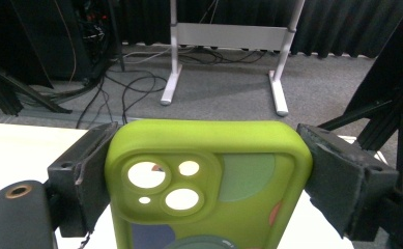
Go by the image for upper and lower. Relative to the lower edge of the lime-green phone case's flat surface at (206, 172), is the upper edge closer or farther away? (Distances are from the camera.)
closer

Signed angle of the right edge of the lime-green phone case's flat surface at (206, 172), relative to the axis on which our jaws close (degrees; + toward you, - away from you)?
-4

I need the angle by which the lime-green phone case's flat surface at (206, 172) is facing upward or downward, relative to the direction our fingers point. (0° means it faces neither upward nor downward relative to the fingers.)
downward by 7°

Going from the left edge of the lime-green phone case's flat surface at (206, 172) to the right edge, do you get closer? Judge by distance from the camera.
no

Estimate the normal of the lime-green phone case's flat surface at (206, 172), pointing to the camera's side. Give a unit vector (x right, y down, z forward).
(0.15, 0.42, -0.90)

